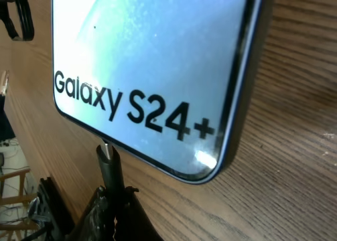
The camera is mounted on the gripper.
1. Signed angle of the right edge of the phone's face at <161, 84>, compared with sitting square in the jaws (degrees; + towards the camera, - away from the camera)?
47
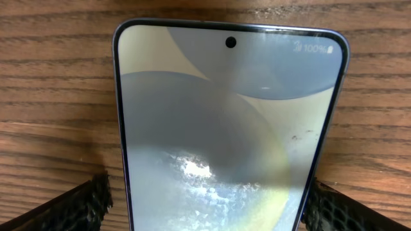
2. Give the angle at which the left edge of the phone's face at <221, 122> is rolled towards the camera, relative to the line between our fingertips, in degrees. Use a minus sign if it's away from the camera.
0
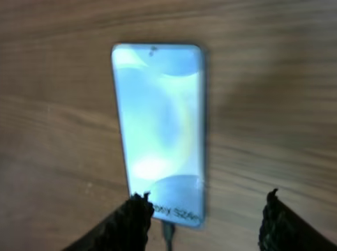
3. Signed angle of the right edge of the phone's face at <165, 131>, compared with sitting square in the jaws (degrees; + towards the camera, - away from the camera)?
16
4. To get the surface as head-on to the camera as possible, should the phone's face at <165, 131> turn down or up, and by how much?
Turn it up by 22 degrees
